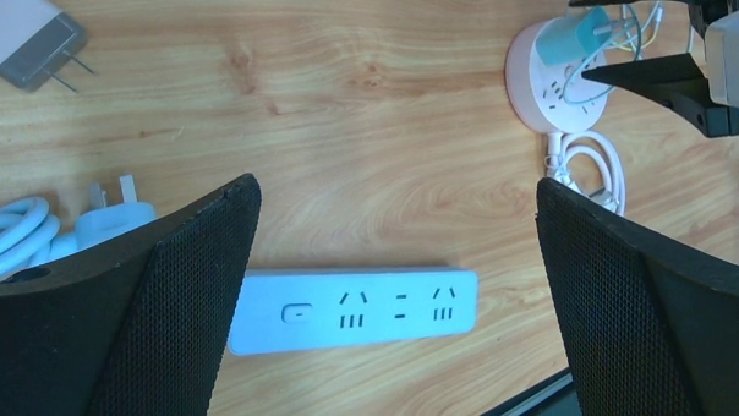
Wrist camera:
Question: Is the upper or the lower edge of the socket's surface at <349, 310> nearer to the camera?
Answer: Upper.

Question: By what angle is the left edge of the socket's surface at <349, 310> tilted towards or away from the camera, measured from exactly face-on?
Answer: Towards by 25 degrees.

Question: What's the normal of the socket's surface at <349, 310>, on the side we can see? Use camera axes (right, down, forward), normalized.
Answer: x=0.45, y=0.08, z=-0.89

